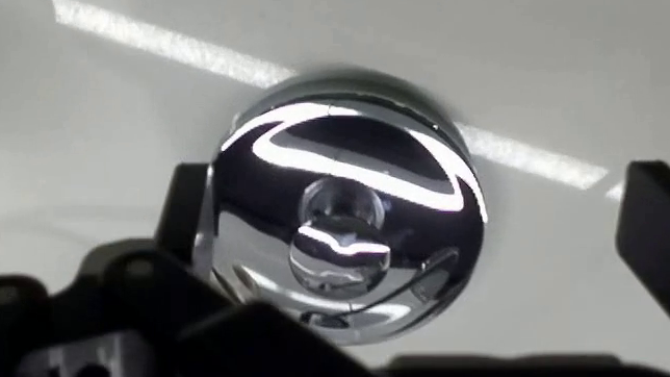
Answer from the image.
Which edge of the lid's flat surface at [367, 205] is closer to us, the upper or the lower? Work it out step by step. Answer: Normal (right, down, forward): x=-0.07, y=0.41, z=-0.91
Result: Upper.
